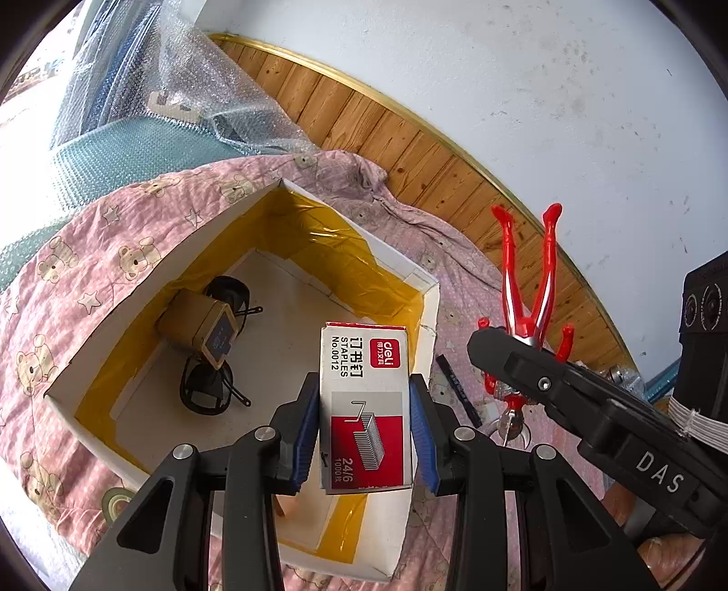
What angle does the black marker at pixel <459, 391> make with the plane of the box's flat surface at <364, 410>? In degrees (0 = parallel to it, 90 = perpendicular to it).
2 degrees
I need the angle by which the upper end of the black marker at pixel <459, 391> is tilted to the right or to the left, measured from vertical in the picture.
30 degrees left
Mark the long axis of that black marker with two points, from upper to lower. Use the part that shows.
<438, 355> and <479, 427>
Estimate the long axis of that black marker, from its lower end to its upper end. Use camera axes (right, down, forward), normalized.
[-0.47, -0.81, 0.36]
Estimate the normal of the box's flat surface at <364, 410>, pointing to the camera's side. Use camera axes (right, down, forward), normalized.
[0.16, -0.44, -0.88]
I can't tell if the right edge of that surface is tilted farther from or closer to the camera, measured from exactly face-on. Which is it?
Farther
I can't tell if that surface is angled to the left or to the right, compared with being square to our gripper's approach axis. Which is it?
Right
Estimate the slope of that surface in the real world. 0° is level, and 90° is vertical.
25 degrees
